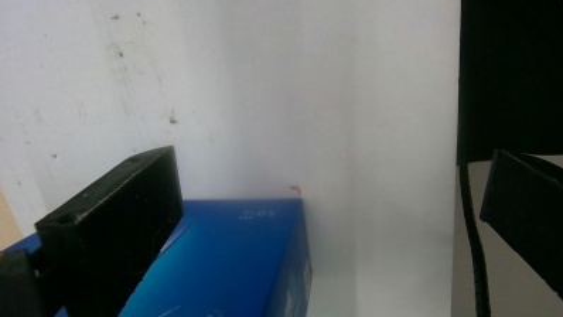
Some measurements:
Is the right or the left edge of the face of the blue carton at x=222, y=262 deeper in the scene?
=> Left
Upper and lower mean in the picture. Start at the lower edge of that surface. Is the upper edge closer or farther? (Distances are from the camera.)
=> Farther
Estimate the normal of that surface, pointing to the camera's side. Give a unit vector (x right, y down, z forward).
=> [-0.11, -0.93, -0.34]
